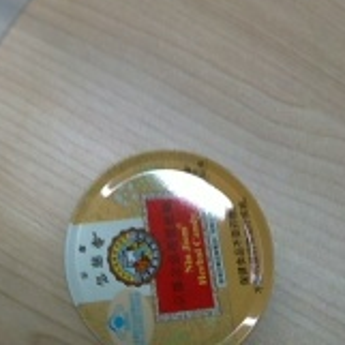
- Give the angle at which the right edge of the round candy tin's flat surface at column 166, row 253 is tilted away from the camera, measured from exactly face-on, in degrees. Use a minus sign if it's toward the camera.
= 4
